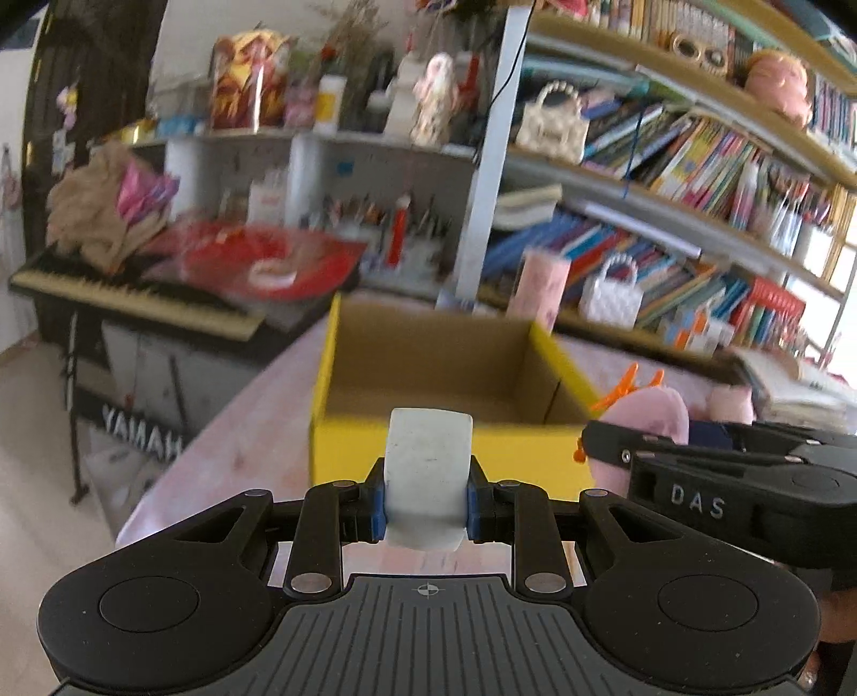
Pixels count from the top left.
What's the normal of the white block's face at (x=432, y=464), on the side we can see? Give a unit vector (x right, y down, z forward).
[-0.03, -0.51, -0.86]

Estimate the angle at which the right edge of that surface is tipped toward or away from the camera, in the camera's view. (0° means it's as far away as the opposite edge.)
Toward by 1 deg.

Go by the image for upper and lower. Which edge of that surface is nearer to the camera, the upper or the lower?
Lower.

